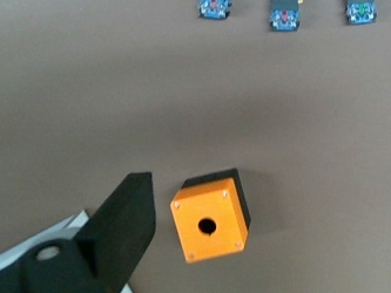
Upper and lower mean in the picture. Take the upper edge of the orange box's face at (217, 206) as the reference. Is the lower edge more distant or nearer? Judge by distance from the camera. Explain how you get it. Normal (right, down, forward): x=-0.23, y=0.35, z=-0.91
Result: more distant
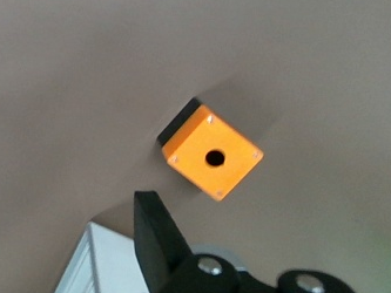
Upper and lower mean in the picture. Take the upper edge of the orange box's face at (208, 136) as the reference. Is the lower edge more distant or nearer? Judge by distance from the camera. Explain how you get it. Normal (right, down, forward): x=0.25, y=0.39, z=-0.88
Result: more distant
